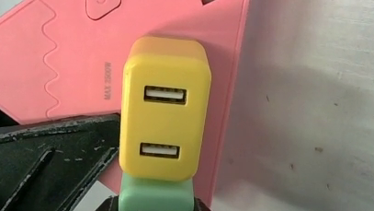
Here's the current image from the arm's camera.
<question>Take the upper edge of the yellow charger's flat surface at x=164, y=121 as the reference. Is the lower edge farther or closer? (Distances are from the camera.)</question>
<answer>Farther.</answer>
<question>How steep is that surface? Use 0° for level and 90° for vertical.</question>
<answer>49°.</answer>
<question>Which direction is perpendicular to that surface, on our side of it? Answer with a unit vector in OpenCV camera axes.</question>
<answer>x=0.02, y=0.20, z=-0.98</answer>
